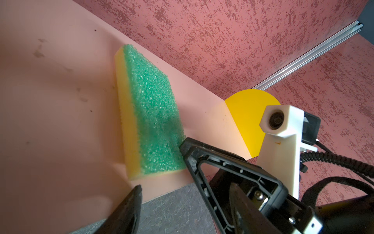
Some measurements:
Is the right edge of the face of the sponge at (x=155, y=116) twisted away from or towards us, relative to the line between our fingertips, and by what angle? 54° away from us
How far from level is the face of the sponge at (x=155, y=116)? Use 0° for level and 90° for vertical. 11°
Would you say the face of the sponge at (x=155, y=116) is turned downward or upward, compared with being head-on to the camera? Upward
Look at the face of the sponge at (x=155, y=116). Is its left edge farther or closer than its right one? Closer
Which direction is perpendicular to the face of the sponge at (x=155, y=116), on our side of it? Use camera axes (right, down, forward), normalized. (0.81, -0.40, -0.42)
